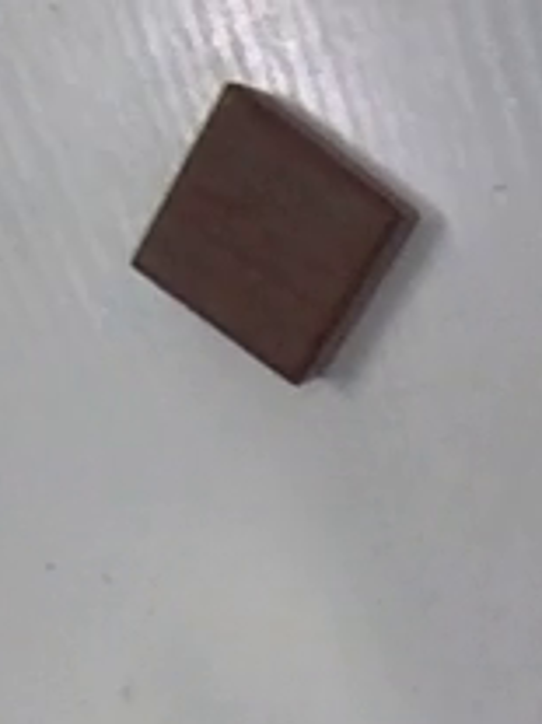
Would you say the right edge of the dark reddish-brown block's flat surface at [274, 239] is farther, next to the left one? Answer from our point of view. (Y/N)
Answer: N
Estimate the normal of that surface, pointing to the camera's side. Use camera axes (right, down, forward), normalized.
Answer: [-0.26, 0.06, -0.96]
